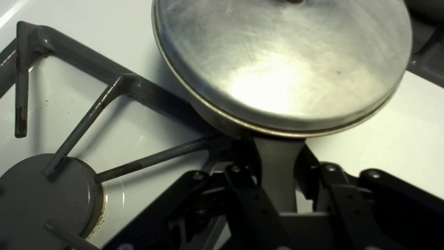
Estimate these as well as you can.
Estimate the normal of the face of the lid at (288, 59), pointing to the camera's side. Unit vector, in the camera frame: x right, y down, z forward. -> (0.07, -0.27, -0.96)
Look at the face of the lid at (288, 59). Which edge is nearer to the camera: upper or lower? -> lower
